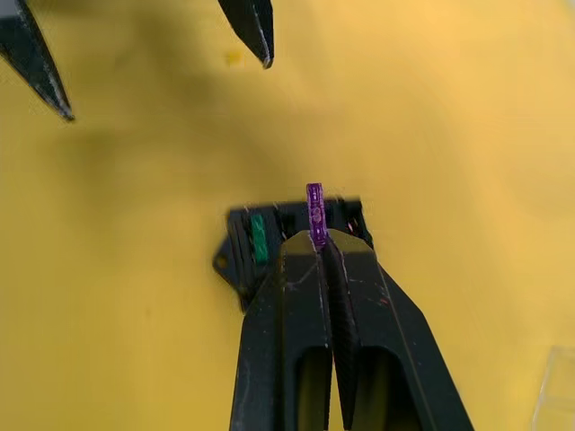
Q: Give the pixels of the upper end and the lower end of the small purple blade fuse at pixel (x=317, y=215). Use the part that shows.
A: (x=313, y=183) and (x=320, y=248)
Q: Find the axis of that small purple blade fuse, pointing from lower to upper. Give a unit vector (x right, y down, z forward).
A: x=-0.05, y=-0.87, z=0.50
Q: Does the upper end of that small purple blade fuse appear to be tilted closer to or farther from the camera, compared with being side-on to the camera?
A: farther from the camera
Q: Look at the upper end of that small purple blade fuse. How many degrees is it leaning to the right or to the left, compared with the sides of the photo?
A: to the left by 6 degrees
